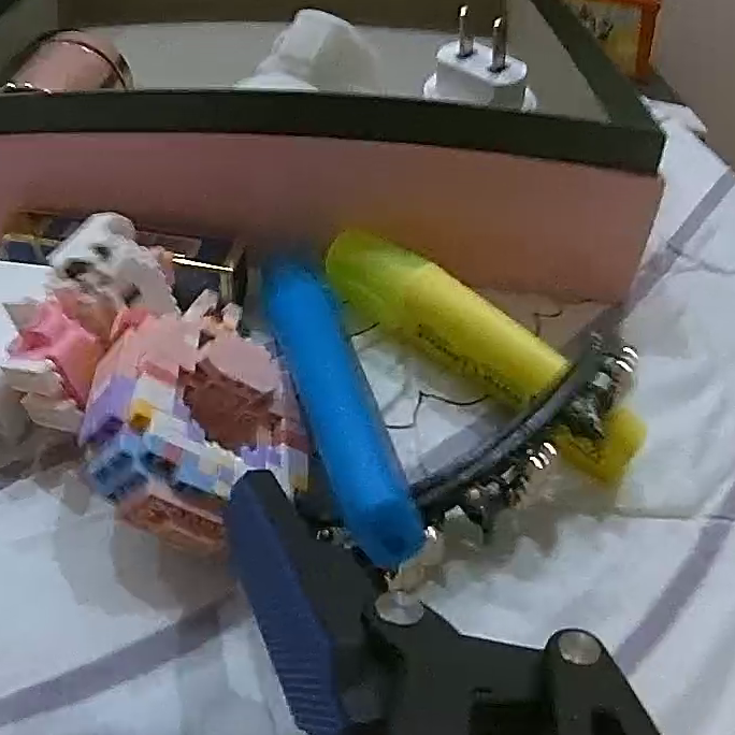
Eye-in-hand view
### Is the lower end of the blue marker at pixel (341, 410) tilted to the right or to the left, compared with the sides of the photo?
Right

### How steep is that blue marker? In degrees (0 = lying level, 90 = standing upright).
10 deg

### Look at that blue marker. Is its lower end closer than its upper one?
Yes

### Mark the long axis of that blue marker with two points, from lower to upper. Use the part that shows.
(394, 569) and (278, 255)

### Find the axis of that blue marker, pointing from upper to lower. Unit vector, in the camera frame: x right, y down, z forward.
(0.30, 0.62, -0.73)

